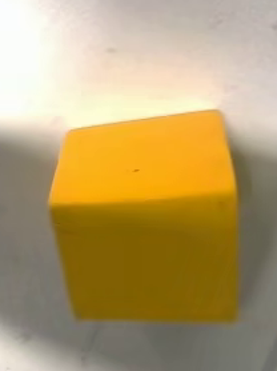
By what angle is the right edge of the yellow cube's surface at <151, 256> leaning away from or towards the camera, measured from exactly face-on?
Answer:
0 degrees
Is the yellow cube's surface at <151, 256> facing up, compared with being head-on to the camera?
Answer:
Nope
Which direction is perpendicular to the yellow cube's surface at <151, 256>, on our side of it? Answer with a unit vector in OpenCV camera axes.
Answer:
x=-0.01, y=0.53, z=-0.85
